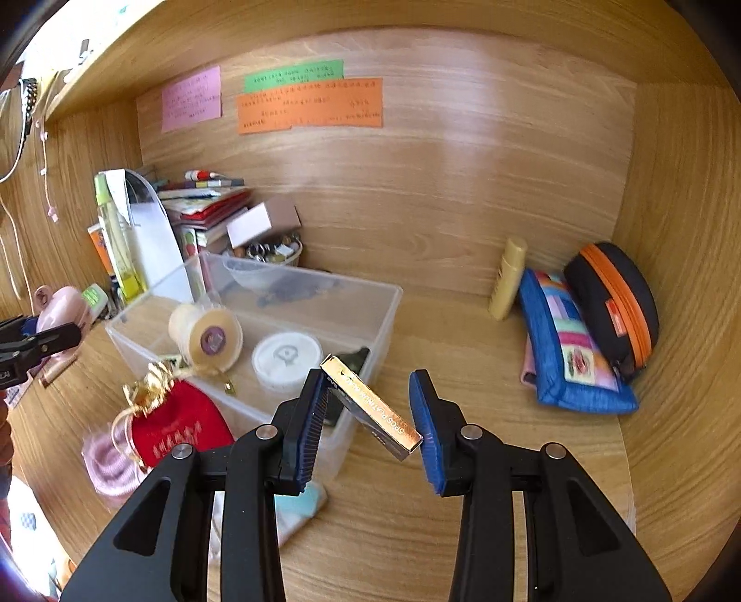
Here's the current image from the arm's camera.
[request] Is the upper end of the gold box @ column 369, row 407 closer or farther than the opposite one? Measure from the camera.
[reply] Farther.
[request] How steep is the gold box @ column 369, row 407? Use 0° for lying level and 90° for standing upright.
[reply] 7 deg.
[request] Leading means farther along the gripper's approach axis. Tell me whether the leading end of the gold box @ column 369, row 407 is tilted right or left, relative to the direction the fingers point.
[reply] Left.
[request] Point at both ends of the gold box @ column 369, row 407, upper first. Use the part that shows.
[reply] column 324, row 359 and column 415, row 452
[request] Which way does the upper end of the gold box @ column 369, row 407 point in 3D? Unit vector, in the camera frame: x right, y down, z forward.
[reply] [-0.66, -0.55, 0.51]
